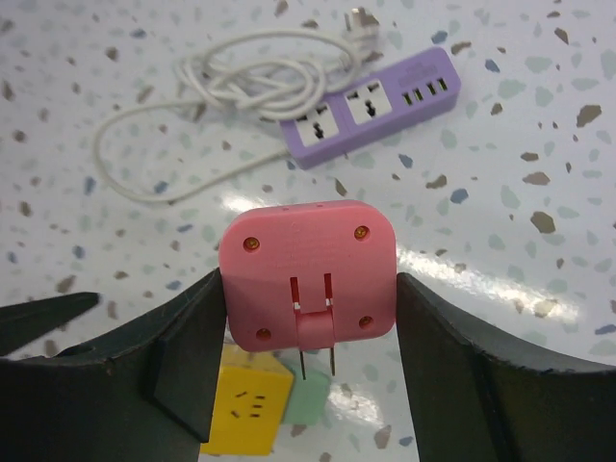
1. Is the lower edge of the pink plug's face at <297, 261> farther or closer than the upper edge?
Farther
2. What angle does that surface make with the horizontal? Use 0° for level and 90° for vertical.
31 degrees
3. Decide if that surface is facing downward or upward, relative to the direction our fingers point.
Up
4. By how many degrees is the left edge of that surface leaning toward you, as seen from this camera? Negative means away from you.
1
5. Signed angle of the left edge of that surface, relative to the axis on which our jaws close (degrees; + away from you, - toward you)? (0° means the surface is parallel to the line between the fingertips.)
-3
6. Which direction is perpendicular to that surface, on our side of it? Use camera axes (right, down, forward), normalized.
x=0.04, y=0.29, z=-0.96
